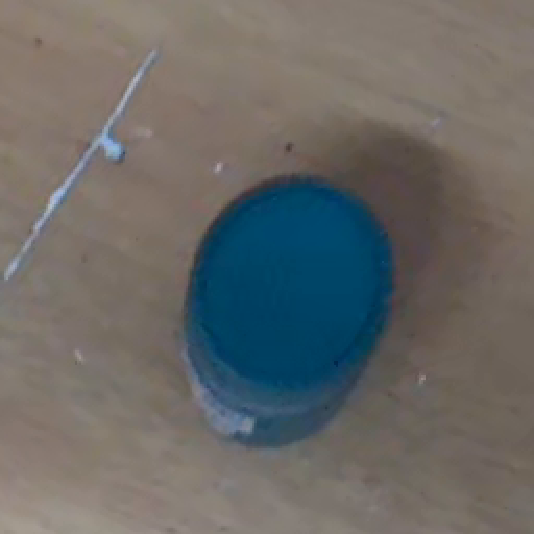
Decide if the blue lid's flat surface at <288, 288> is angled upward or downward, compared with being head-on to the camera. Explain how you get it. Normal (right, down, forward): (0.13, -0.30, -0.94)
Result: Upward
